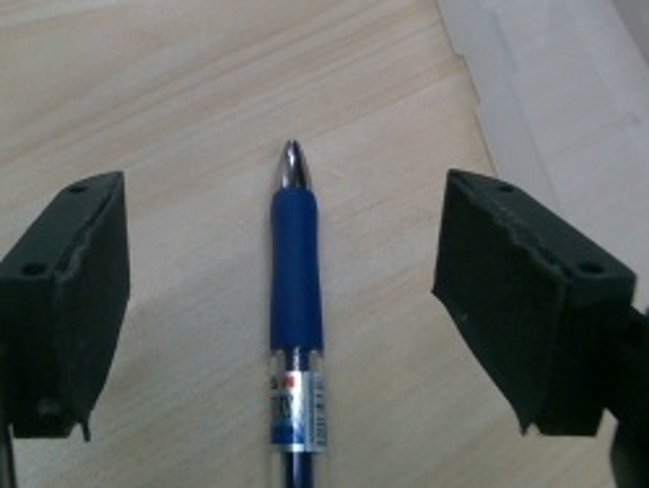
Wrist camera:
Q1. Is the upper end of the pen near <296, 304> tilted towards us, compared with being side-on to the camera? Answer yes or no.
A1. no

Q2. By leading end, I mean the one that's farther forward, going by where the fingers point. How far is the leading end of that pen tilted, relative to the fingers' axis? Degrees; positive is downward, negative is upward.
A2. -43

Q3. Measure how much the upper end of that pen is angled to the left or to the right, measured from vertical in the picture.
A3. left by 1 deg

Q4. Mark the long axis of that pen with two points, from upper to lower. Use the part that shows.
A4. <294, 141> and <298, 487>

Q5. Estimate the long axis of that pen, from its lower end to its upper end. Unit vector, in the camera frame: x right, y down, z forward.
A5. [-0.03, -0.92, 0.38]

